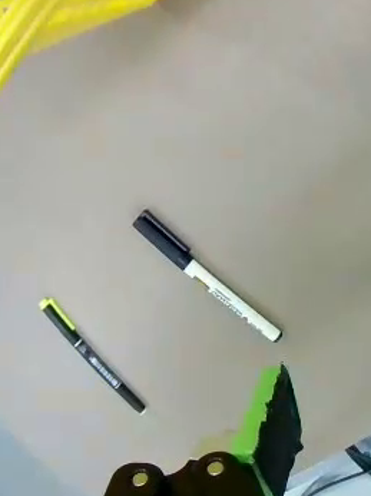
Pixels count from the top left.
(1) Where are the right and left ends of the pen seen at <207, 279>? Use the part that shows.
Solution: <278, 339> and <138, 216>
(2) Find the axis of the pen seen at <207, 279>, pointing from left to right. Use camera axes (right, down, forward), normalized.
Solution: (0.75, 0.66, 0.04)
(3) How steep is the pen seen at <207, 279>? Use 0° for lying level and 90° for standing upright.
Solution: 1 degree
